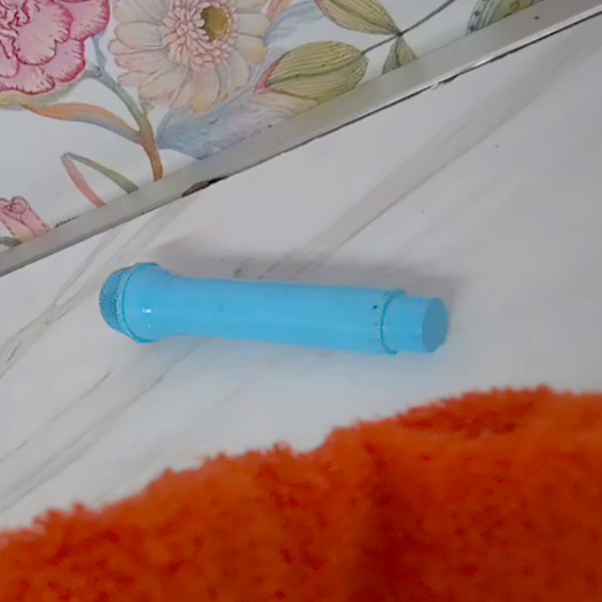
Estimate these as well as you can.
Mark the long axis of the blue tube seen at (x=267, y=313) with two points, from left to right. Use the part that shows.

(x=100, y=298) and (x=446, y=329)

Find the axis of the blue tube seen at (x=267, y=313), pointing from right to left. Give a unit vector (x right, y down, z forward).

x=-0.83, y=-0.07, z=0.55

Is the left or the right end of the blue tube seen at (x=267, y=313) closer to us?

Right

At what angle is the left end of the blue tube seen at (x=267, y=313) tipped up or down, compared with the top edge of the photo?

5 degrees up

